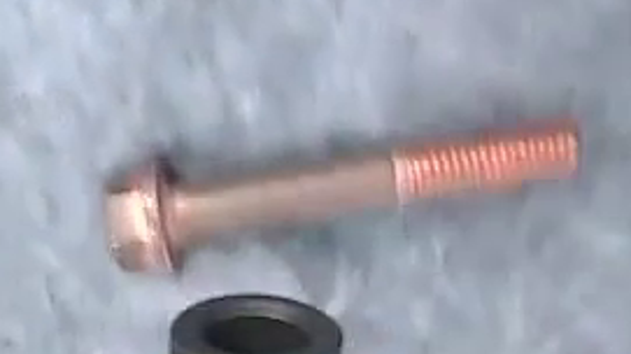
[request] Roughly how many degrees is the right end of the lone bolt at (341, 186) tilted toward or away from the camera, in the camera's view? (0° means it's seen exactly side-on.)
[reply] 8 degrees toward.
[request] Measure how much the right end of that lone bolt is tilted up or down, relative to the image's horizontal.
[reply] 11 degrees up.
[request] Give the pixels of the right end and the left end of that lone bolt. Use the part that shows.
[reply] (580, 140) and (106, 230)
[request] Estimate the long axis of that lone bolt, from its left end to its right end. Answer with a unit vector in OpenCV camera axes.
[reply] x=0.97, y=-0.19, z=-0.15
